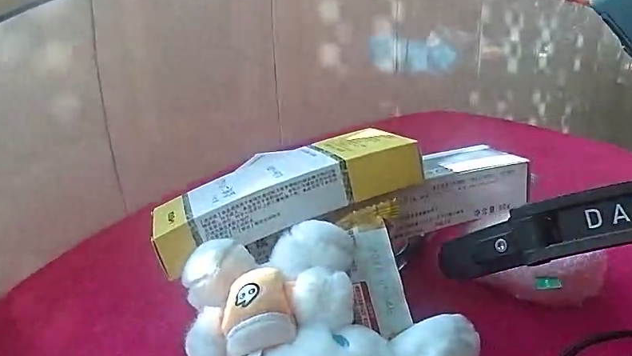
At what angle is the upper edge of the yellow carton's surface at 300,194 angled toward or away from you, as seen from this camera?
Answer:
4° toward.
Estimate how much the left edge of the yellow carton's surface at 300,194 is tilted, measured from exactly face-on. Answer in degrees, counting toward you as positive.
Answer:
17
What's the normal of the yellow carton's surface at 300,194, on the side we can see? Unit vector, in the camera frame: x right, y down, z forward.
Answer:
x=0.31, y=0.03, z=-0.95
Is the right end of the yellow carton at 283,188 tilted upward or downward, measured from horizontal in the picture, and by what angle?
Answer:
18° up.
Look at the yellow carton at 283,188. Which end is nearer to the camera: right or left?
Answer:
Left.
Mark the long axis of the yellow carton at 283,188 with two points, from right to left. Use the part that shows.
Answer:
420,153 and 152,241
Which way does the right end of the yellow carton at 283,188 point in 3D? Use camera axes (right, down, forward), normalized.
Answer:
x=0.92, y=-0.25, z=0.29
